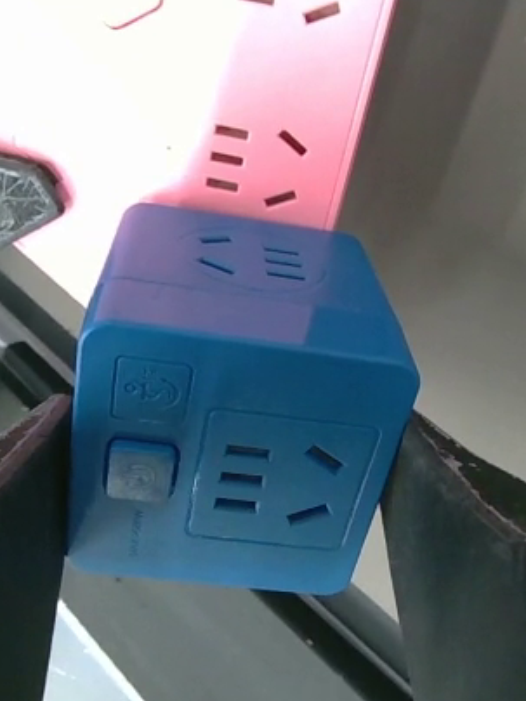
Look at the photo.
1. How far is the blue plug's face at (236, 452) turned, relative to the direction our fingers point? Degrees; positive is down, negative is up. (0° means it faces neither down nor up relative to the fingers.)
-28
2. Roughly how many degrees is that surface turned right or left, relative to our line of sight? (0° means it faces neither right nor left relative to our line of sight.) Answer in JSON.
{"direction": "right", "degrees": 1}
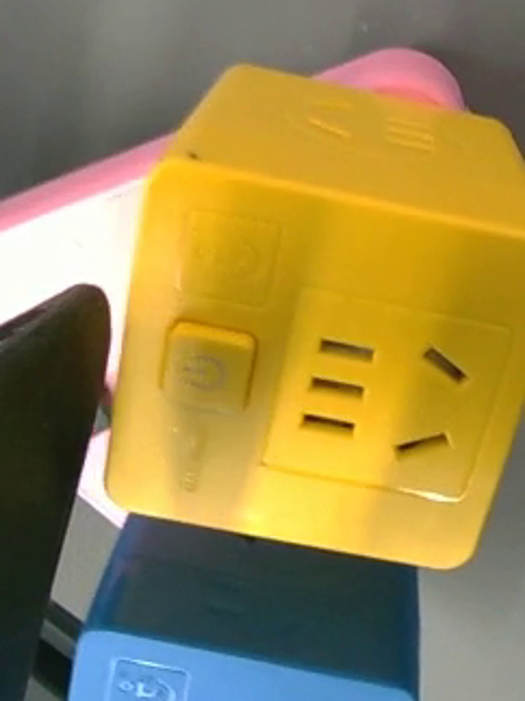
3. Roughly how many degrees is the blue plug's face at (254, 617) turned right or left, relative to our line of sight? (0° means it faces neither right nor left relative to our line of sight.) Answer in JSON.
{"direction": "right", "degrees": 6}
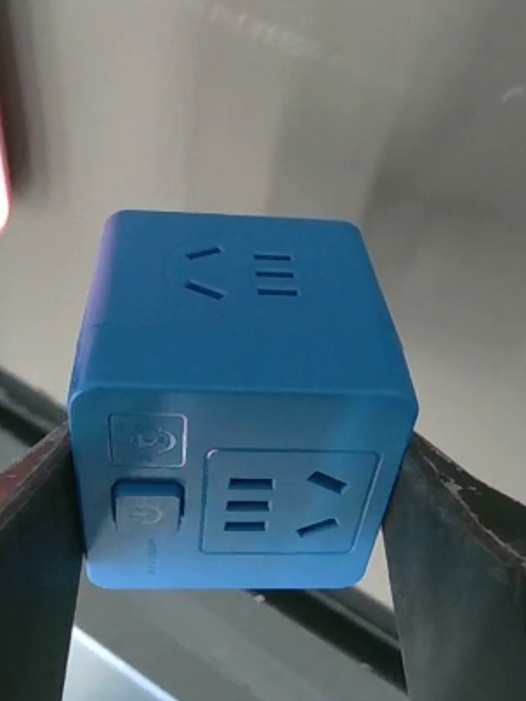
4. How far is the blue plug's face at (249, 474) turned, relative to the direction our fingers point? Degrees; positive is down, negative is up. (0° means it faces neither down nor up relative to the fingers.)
-18
